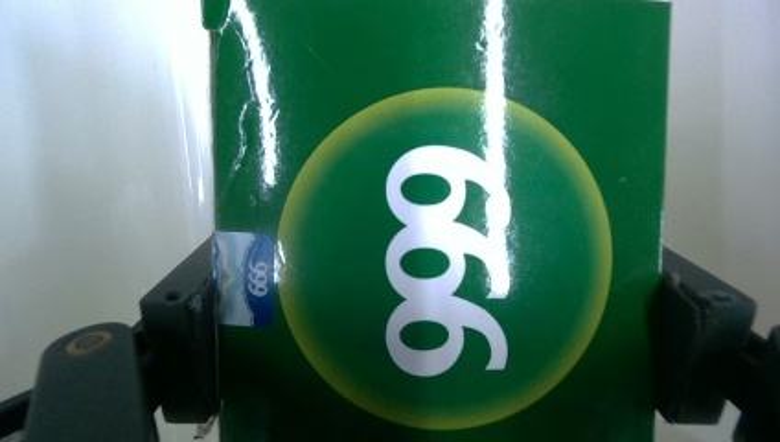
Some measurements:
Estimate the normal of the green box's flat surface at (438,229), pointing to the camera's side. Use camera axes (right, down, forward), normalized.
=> x=0.03, y=0.07, z=-1.00
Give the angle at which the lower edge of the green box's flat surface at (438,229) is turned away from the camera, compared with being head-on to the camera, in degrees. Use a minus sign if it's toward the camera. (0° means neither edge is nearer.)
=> 5
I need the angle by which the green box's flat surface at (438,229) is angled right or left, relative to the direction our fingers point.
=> 1° right
